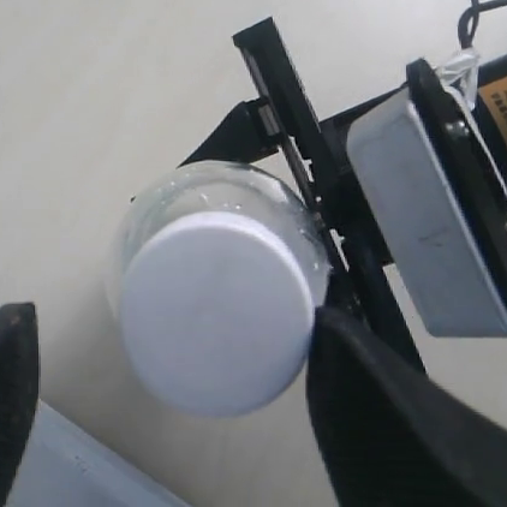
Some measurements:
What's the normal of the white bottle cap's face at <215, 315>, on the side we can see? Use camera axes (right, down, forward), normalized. (-0.02, 0.14, -0.99)
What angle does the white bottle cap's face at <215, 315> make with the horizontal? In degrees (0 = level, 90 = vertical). 22 degrees
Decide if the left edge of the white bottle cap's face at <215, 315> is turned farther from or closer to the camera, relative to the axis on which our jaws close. farther from the camera
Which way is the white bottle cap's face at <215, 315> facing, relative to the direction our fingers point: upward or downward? upward
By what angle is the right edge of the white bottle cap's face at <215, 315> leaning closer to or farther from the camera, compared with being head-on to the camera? 5 degrees closer to the camera
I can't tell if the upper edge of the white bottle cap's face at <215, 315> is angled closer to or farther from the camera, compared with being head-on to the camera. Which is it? closer to the camera
